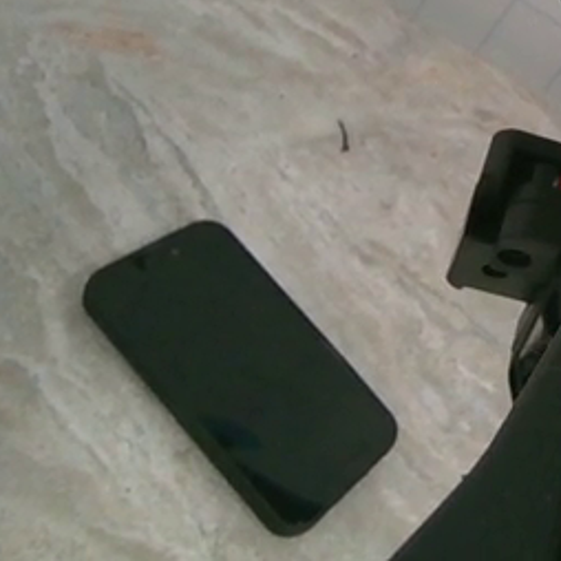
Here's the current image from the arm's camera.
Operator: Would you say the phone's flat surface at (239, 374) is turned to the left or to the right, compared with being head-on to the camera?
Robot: right
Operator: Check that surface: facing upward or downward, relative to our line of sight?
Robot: up
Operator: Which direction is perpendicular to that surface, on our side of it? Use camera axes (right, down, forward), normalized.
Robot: x=0.32, y=-0.49, z=-0.81
